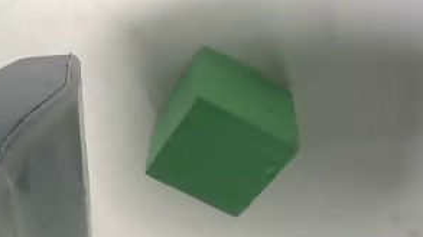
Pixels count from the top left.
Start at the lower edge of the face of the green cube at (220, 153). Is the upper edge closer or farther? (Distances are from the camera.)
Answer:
Closer
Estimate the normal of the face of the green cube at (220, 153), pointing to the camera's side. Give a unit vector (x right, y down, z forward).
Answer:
(-0.03, 0.55, -0.83)
